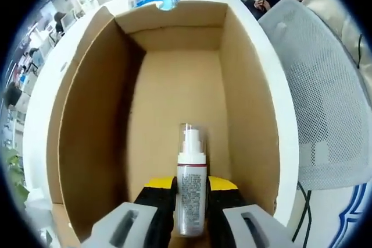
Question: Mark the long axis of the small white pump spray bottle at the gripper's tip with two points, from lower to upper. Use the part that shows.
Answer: (189, 236) and (193, 124)

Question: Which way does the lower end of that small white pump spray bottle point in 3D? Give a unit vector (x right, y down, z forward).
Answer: (-0.05, 0.93, -0.38)

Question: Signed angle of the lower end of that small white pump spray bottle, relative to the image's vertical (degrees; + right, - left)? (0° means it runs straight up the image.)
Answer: -2

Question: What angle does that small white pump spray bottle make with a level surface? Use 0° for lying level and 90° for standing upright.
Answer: 9 degrees.

